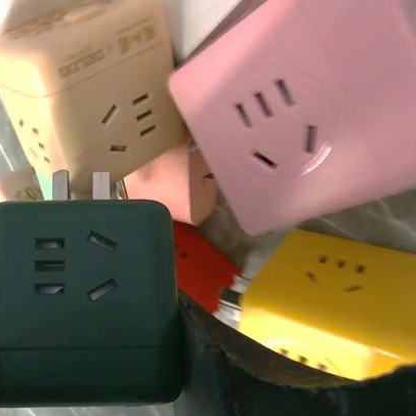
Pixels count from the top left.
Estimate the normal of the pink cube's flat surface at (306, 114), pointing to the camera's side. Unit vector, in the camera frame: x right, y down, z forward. (-0.47, 0.39, -0.79)
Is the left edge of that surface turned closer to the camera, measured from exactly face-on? no
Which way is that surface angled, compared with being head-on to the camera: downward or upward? downward
